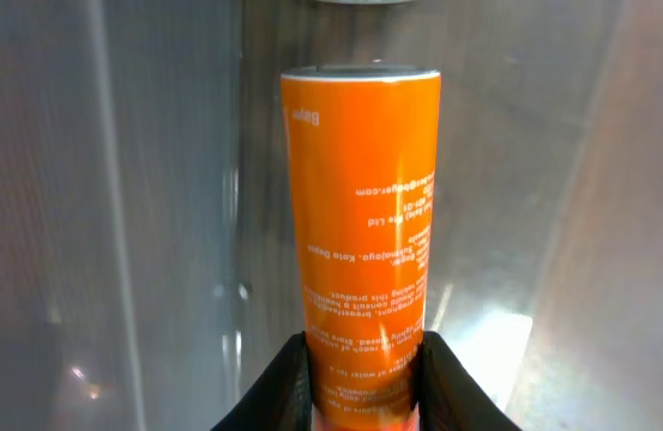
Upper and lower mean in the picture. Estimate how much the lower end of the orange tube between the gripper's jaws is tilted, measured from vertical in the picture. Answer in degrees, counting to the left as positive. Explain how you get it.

Ends: lower (369, 429); upper (355, 65)
Result: -2

